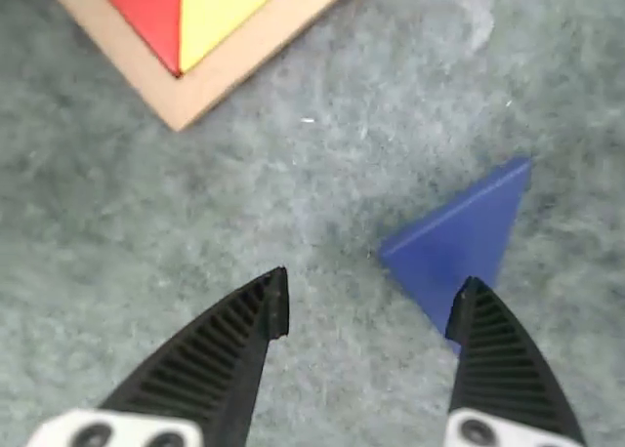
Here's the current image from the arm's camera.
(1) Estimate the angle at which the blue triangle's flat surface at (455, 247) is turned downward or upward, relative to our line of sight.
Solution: downward by 24 deg
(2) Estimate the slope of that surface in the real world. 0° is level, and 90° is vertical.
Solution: 3 deg
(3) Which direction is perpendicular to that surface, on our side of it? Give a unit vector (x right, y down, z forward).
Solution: (0.02, 0.34, -0.94)
